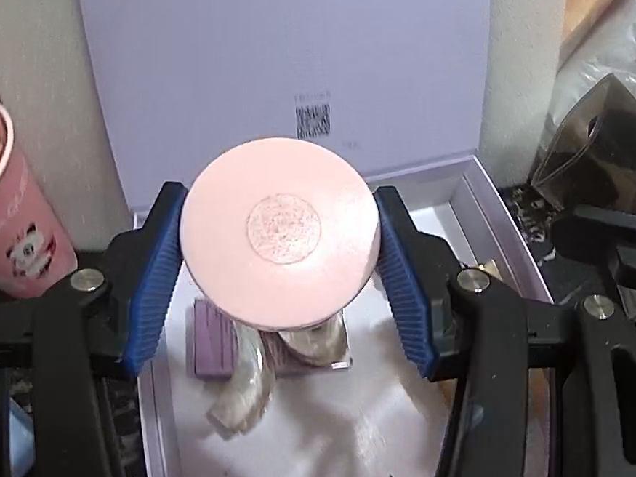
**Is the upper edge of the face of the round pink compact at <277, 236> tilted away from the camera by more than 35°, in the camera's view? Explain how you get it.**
Normal (right, down, forward): [0.13, -0.23, -0.96]
Result: no

